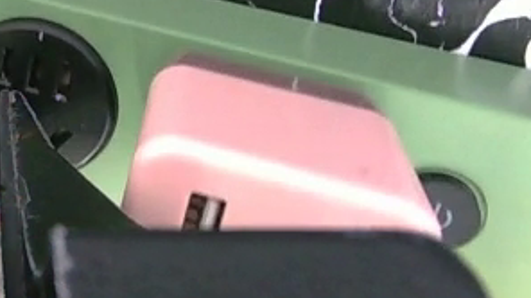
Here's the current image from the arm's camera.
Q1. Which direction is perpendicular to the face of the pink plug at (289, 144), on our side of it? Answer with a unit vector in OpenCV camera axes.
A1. (0.29, -0.86, -0.41)

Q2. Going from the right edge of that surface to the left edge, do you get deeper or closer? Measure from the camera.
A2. closer

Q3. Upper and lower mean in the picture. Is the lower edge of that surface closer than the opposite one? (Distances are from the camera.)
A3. yes

